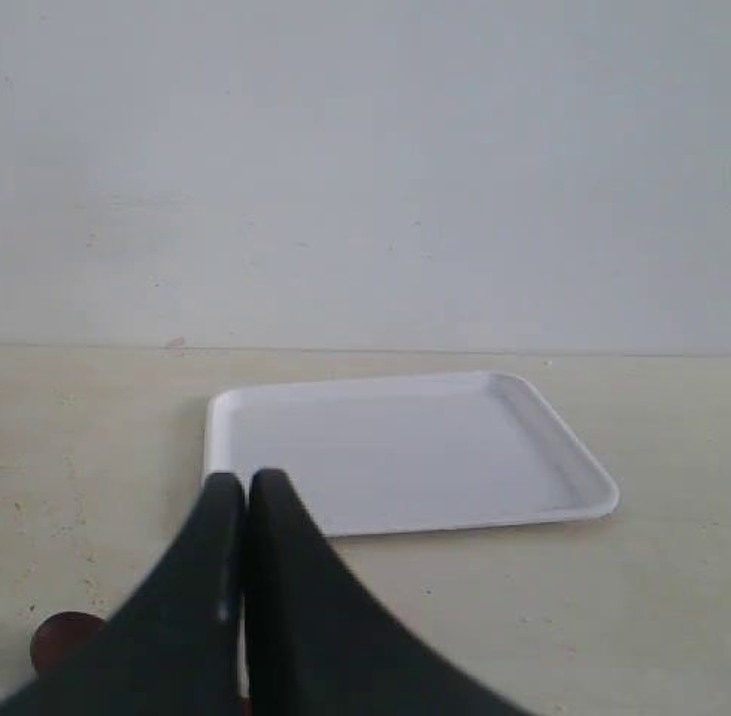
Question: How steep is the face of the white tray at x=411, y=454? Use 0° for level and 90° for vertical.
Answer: 0°.

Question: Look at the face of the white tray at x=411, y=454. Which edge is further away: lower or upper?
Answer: The upper edge.

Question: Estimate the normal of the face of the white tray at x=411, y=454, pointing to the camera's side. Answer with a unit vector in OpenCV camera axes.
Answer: [0.00, -0.90, -0.43]

